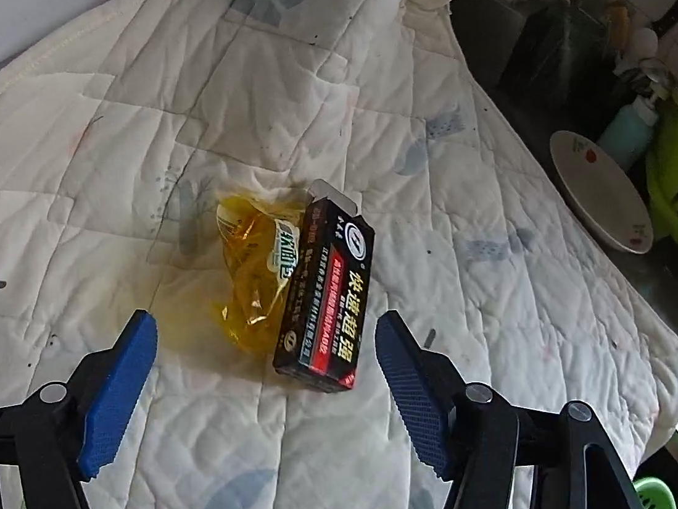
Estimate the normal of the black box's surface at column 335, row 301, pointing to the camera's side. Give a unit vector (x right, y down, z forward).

(0.72, -0.33, -0.61)

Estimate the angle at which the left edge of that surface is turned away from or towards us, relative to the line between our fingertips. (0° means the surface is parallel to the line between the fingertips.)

Towards by 36 degrees

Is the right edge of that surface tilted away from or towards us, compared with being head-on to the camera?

Away

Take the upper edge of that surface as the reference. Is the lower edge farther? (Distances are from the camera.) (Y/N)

N

